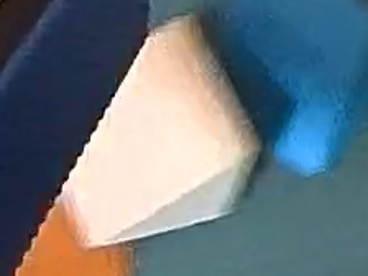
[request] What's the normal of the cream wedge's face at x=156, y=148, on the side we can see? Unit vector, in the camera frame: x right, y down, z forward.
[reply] (-0.53, -0.11, -0.84)
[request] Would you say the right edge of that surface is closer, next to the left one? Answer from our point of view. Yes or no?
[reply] Yes
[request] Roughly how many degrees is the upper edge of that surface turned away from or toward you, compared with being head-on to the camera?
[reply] 7° away from me
